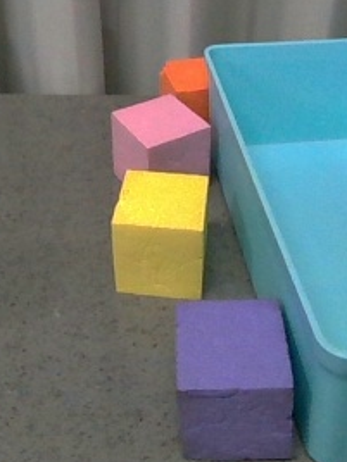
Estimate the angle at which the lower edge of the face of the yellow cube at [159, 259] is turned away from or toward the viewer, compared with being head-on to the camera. away from the viewer by 44°
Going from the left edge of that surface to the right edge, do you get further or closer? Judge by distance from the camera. closer
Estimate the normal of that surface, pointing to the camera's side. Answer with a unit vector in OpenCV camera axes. [-0.13, 0.66, -0.74]
